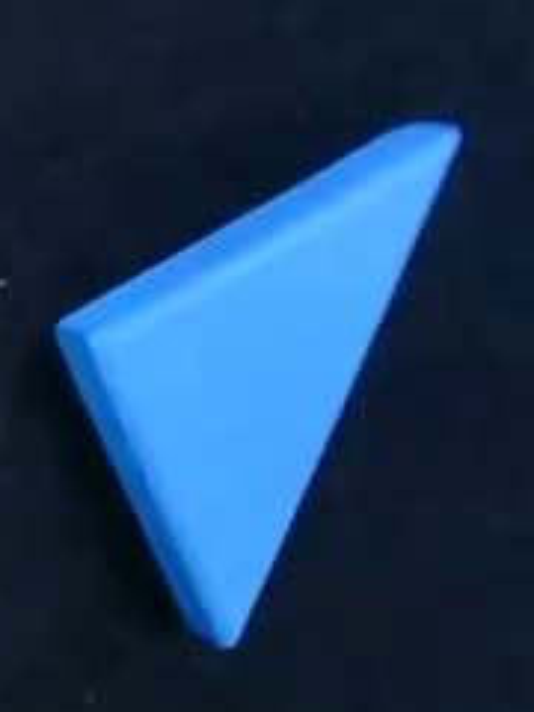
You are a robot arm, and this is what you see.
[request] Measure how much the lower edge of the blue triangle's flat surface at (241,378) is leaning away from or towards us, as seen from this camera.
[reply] Away from us by 16 deg
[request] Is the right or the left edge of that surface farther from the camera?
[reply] The right edge
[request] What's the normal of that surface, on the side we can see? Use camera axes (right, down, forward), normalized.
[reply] [0.54, 0.22, -0.81]
